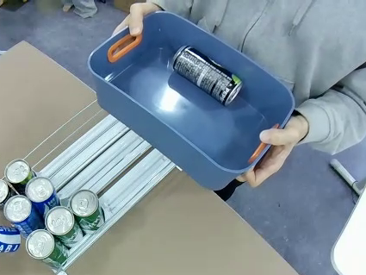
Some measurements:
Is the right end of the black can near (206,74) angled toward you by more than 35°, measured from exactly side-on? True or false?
False
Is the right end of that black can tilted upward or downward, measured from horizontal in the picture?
Down
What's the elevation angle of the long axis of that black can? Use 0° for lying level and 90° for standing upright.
1°
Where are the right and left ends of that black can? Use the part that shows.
(236,95) and (175,53)
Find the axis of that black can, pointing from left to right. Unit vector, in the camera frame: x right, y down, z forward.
(0.77, 0.61, -0.20)
